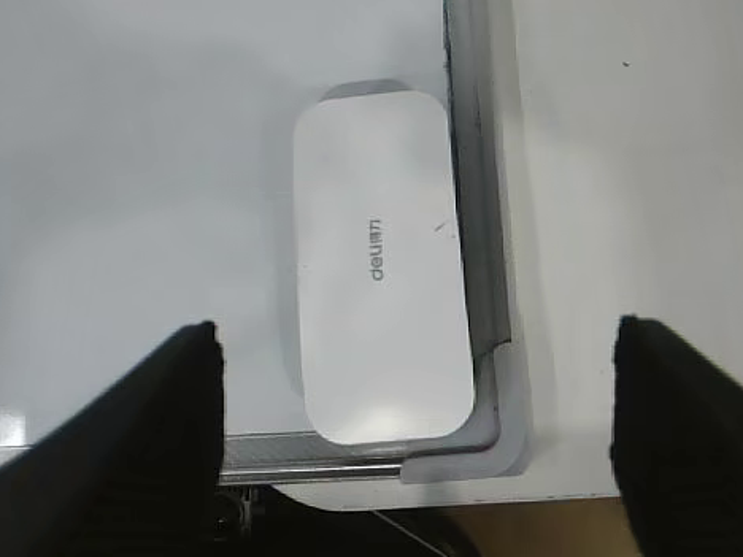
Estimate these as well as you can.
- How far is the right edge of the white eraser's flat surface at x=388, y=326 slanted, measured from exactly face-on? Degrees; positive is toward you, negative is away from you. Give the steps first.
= Normal (right, down, forward): [-0.15, -0.14, -0.98]
Result: 7
